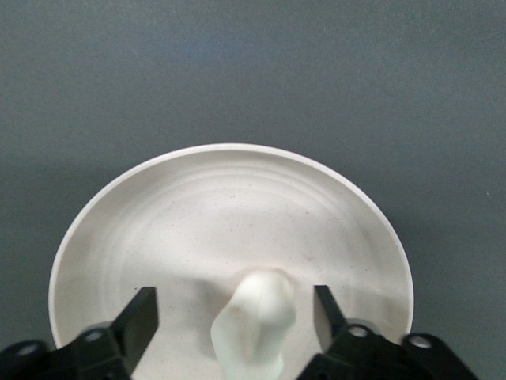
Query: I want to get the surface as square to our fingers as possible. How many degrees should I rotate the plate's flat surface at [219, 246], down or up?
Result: Turn it 10° up.
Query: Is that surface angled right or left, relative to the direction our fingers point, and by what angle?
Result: 0°.
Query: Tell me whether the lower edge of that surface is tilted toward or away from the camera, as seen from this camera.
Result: Away from the camera.
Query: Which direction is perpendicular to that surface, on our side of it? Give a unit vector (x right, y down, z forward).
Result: (0.00, 0.25, -0.97)
